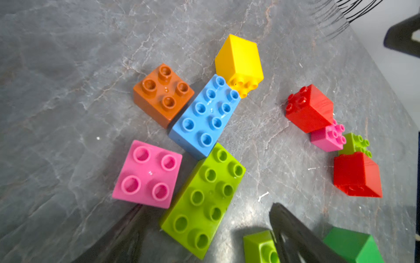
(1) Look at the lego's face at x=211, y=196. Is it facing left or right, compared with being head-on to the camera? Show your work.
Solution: Normal (right, down, forward): x=0.38, y=-0.31, z=-0.87
Result: Right
